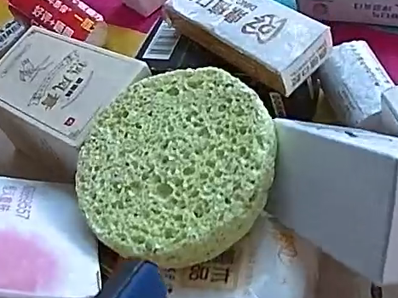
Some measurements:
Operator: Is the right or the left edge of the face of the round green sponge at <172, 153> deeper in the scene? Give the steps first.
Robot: Normal (right, down, forward): (-0.36, -0.49, -0.80)
Result: left
